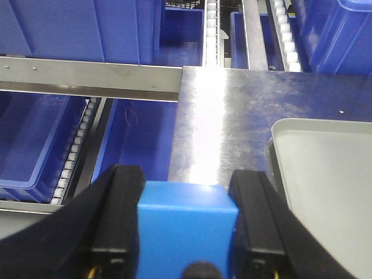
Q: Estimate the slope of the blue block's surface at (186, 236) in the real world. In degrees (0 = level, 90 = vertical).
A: 57°
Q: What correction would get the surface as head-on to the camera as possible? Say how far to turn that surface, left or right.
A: Turn it 8° left
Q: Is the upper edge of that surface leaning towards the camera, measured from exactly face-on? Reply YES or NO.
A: YES
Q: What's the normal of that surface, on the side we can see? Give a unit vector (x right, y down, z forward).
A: (0.12, 0.24, -0.96)
